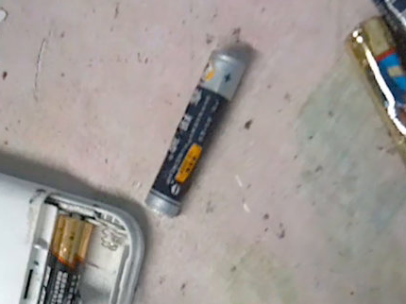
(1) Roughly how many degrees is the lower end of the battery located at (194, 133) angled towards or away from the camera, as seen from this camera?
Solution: 3° towards the camera
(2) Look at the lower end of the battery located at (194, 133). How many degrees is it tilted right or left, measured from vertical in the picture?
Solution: 26° left
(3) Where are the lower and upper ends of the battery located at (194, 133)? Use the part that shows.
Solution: (156, 212) and (235, 48)
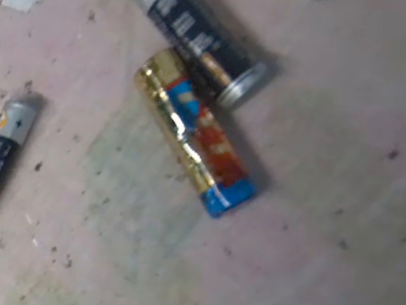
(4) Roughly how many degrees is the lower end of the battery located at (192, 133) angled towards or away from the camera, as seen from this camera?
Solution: 15° towards the camera
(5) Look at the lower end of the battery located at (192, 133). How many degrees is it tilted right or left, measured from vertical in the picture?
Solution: 31° right
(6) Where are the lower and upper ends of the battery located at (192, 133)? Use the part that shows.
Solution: (236, 206) and (148, 59)
